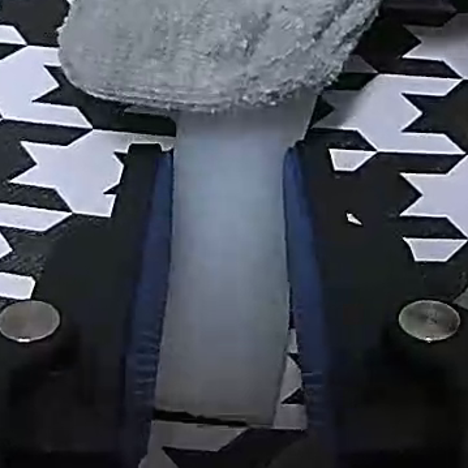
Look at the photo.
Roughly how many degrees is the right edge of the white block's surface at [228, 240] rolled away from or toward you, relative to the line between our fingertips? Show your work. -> Normal (right, down, forward): (0.00, -0.29, -0.96)
Line between the fingertips: (1.00, 0.00, 0.03)
Result: 1 degree toward me
